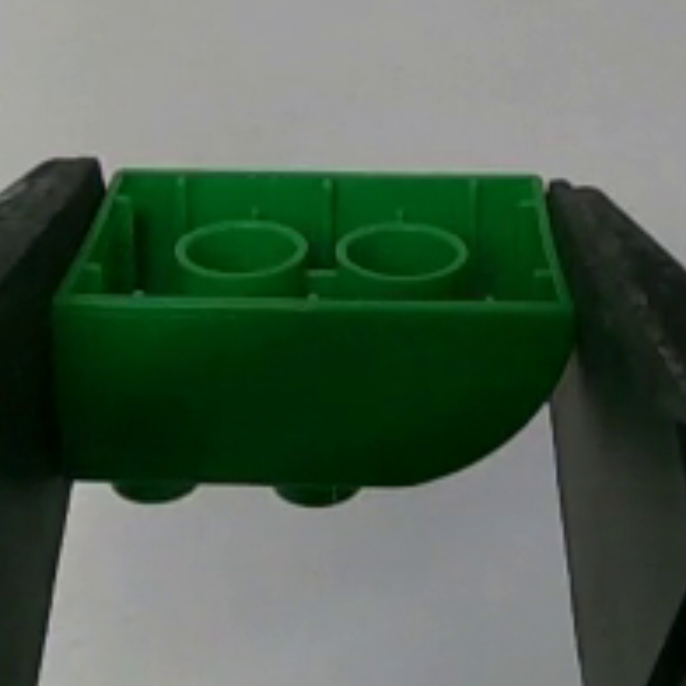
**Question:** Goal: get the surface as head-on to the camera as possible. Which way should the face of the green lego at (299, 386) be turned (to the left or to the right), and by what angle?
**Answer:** Turn it right by 6°.

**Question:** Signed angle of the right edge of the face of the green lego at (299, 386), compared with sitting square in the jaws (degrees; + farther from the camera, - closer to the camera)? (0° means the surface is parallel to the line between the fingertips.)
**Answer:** -2

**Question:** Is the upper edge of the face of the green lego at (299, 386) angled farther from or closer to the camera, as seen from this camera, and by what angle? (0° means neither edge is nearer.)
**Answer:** Closer by 34°.

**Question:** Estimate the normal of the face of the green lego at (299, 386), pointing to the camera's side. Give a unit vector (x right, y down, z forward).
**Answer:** (-0.06, 0.53, -0.84)

